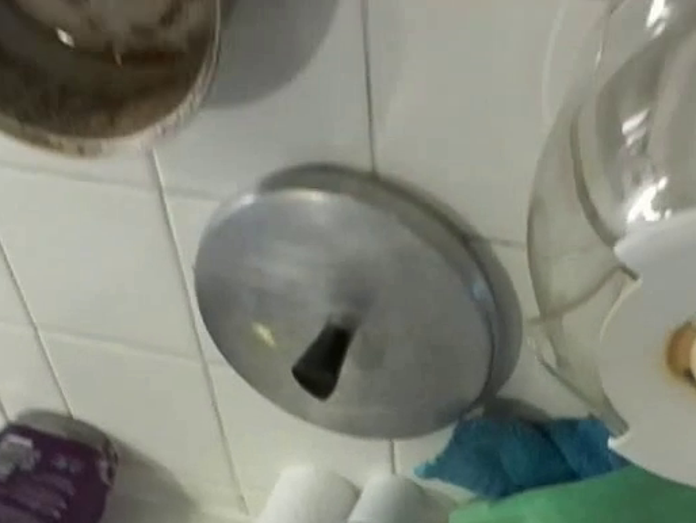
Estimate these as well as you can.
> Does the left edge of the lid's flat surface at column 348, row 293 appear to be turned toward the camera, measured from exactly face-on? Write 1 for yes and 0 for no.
0
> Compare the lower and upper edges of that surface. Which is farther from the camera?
Lower.
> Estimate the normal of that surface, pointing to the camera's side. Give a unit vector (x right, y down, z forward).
(-0.32, 0.58, -0.75)
